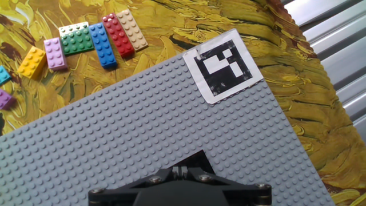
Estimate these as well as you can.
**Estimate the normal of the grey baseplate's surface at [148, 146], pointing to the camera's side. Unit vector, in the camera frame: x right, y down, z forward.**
(0.07, -0.17, -0.98)

